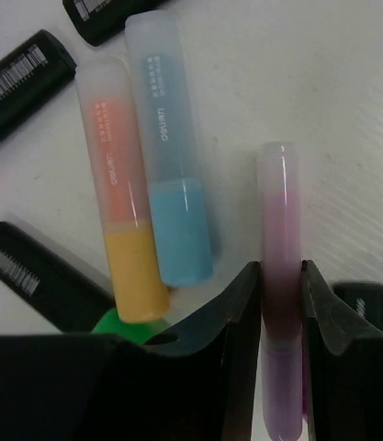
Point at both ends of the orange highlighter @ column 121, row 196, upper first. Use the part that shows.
column 100, row 57 and column 141, row 323
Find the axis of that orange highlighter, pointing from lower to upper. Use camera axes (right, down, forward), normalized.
x=-0.14, y=-0.99, z=0.01
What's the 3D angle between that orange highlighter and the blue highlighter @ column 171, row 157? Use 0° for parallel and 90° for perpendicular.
3 deg
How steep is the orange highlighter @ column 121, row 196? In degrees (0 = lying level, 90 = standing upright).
3 deg
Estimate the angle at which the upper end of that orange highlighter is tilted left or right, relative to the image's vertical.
left by 9 deg
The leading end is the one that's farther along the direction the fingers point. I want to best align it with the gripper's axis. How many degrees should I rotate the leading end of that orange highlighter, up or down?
turn it down by 42 deg
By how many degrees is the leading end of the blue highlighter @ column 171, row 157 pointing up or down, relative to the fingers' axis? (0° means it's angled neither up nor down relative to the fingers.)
up by 39 deg
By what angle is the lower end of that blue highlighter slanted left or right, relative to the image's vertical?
right by 8 deg
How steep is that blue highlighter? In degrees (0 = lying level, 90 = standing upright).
6 deg
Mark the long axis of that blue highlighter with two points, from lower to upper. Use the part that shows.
column 190, row 284 and column 151, row 11
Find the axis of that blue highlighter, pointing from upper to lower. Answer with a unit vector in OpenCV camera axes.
x=0.14, y=0.99, z=-0.06
